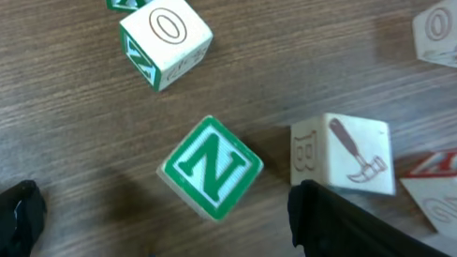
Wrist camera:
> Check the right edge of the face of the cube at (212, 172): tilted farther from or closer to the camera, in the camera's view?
farther
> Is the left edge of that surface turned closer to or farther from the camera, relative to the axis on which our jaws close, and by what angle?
closer by 5°
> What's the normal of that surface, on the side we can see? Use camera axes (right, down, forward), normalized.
x=0.27, y=-0.19, z=-0.94
